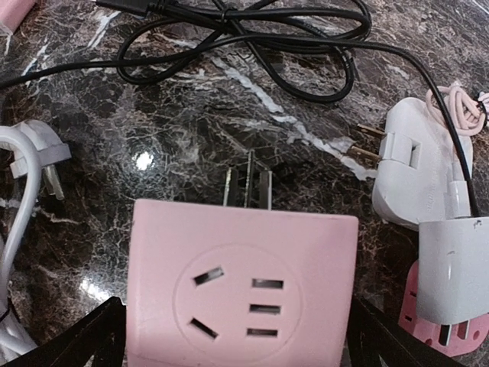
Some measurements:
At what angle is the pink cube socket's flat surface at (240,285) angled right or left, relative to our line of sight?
right by 1°
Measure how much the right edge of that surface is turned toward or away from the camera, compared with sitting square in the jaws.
away by 1°
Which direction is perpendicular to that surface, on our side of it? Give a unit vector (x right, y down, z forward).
(0.04, -0.15, -0.99)
